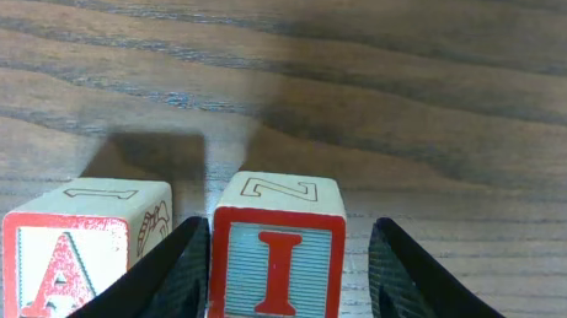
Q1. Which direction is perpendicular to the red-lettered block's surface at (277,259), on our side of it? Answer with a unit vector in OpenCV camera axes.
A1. x=-0.02, y=0.14, z=-0.99

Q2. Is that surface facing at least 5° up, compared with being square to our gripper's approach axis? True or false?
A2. True

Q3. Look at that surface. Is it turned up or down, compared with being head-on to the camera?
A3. Down

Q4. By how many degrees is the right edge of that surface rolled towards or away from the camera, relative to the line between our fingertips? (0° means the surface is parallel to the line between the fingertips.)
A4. 1° towards the camera

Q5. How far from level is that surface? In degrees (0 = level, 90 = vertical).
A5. 4°

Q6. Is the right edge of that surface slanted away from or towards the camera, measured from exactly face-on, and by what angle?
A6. 2° towards the camera

